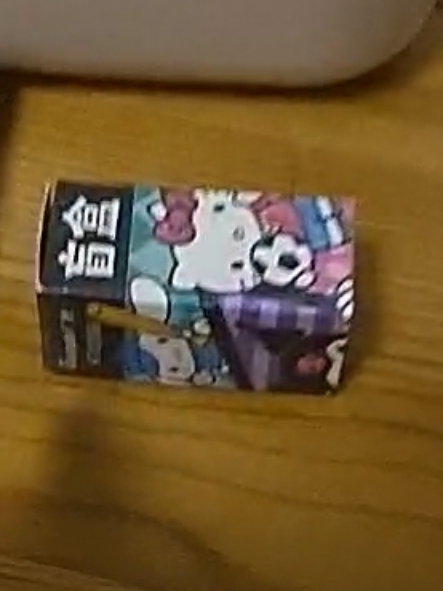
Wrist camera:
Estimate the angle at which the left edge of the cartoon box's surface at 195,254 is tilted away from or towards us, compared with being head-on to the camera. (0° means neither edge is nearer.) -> 2 deg towards us.
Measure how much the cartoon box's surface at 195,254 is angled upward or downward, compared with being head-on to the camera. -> 35 deg upward.
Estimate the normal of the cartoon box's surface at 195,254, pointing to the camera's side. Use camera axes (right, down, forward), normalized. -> [0.05, -0.55, -0.83]
